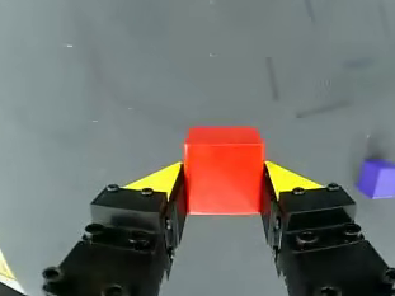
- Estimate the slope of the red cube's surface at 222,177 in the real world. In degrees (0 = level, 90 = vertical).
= 4 degrees.
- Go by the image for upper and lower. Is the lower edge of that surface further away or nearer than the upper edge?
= Further away.
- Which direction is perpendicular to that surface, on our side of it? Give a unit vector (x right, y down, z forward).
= [-0.10, 0.26, -0.96]
